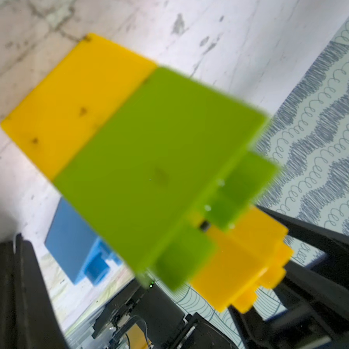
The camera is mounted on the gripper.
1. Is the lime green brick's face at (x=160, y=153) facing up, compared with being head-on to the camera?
yes
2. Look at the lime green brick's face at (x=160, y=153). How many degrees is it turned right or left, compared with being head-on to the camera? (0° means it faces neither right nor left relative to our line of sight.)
right by 3°
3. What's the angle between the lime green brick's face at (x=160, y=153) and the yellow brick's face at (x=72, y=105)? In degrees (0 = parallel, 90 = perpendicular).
2°
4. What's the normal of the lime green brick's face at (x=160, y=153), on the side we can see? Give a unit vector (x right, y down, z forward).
(0.09, -0.34, -0.94)
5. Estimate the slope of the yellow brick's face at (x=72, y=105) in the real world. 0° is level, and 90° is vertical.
90°
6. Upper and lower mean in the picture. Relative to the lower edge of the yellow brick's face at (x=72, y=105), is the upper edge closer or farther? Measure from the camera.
farther
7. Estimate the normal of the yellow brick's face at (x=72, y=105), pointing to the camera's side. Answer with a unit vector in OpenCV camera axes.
(0.05, -0.35, -0.94)
